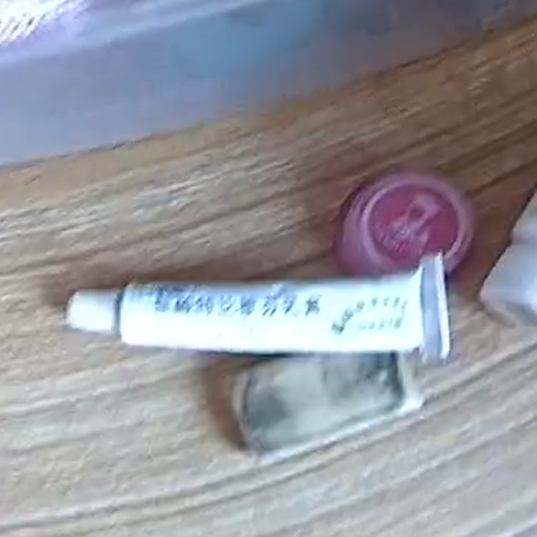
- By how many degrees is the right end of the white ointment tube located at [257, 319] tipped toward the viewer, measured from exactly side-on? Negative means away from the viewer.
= 7
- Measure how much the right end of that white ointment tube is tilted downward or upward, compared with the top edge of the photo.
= 0°.
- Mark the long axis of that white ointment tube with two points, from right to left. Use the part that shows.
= [447, 308] and [67, 310]
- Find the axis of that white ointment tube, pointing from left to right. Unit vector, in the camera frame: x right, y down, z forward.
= [0.99, -0.02, -0.10]
